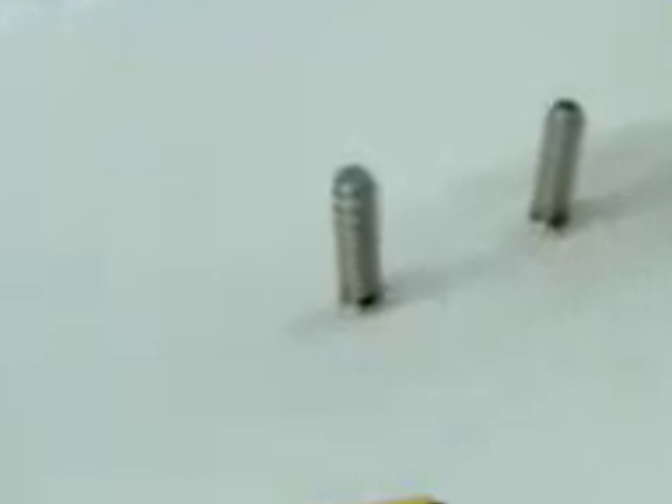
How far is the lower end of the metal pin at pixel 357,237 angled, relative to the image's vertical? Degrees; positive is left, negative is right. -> -4
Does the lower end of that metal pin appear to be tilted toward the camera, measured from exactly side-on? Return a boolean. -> False
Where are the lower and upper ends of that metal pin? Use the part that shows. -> 363,309 and 353,166
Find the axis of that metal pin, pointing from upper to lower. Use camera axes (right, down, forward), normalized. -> [0.07, 0.73, 0.68]
